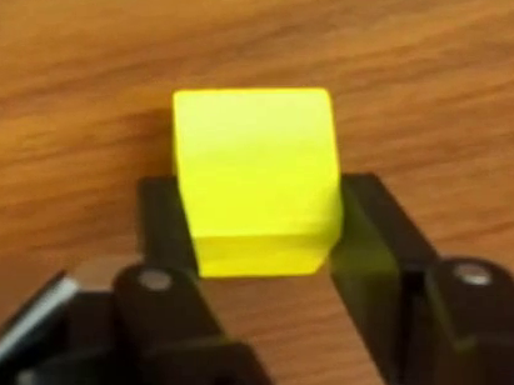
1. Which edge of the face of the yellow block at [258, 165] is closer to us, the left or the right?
The left edge
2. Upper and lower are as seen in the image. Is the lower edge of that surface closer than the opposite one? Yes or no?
Yes
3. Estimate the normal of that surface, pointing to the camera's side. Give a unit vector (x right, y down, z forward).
x=0.17, y=-0.32, z=-0.93
